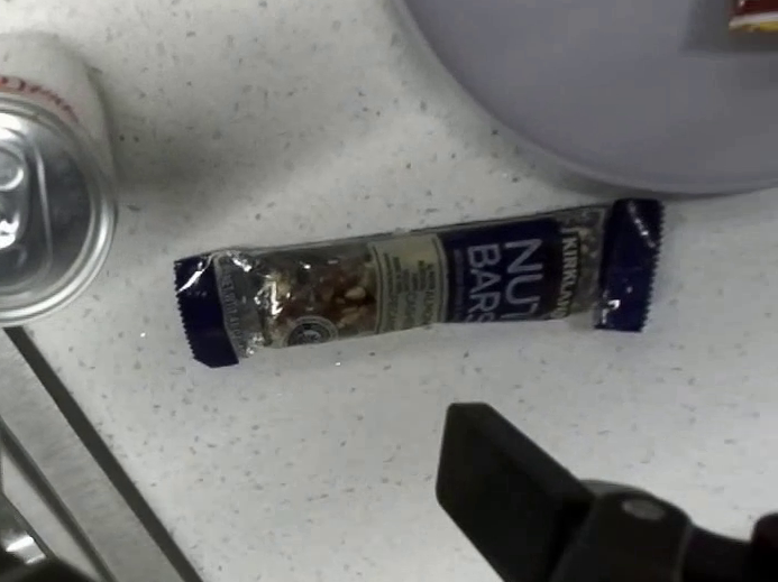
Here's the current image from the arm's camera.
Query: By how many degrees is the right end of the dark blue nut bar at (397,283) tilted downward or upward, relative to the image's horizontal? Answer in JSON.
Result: {"direction": "up", "degrees": 8}
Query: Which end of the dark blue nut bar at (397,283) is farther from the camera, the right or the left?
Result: The right end.
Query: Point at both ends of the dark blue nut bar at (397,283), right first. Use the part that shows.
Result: (666,248) and (178,312)
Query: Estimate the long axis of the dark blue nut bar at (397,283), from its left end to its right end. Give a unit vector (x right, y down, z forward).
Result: (0.95, -0.12, 0.27)
